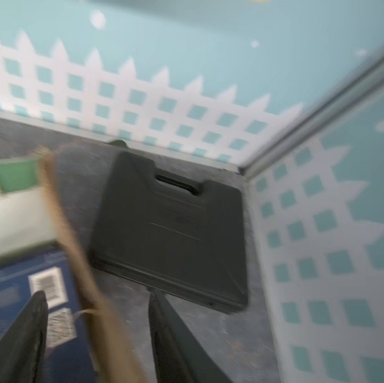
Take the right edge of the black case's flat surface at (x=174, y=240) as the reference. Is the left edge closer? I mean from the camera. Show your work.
Normal (right, down, forward): [0.47, -0.45, -0.76]
Result: yes

